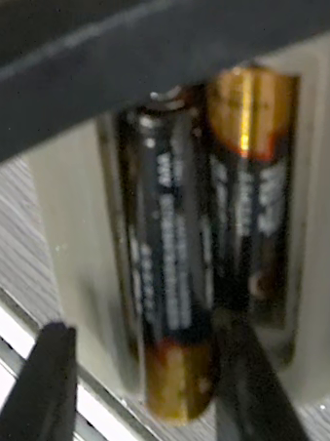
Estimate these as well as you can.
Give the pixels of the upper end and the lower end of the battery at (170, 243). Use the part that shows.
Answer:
(165, 89) and (176, 423)
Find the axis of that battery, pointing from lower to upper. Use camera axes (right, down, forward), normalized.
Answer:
x=-0.03, y=-0.79, z=-0.61
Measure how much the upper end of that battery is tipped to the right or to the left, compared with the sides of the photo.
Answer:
2 deg left.
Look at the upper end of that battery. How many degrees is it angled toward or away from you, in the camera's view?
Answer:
41 deg toward.
